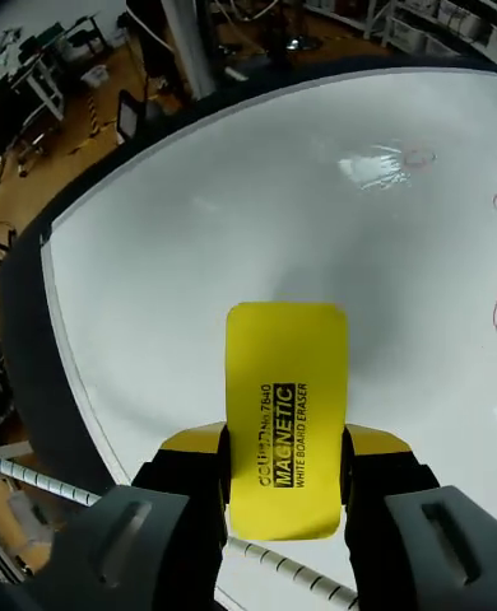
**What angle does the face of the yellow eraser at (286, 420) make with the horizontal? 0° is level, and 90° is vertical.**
3 degrees

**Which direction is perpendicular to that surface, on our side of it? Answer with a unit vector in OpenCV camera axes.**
[-0.13, -0.23, -0.96]

